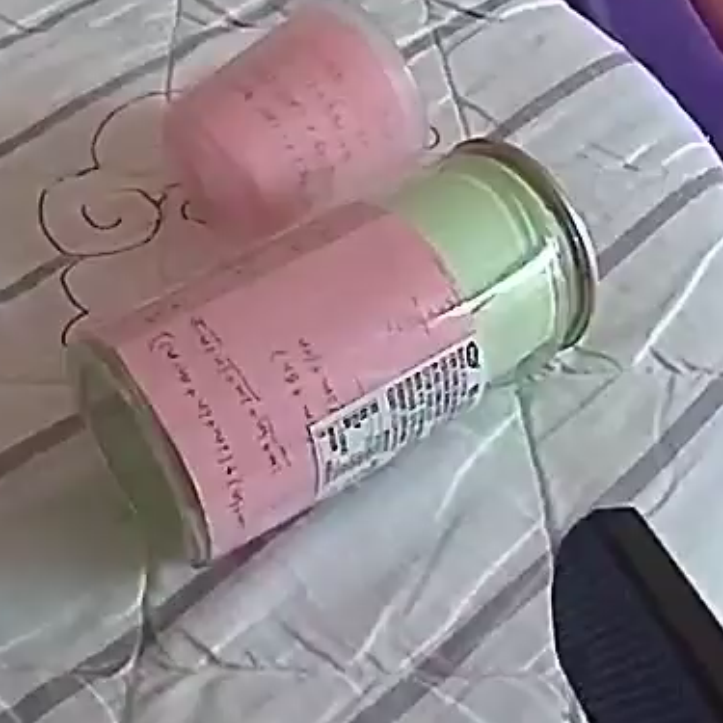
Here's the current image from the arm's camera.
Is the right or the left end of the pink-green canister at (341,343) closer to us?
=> Left.
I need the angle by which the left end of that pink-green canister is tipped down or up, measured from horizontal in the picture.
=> 32 degrees down.
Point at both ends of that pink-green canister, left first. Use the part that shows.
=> (112,480) and (567,200)
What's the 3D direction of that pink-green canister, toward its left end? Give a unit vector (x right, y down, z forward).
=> [-0.76, 0.48, -0.44]
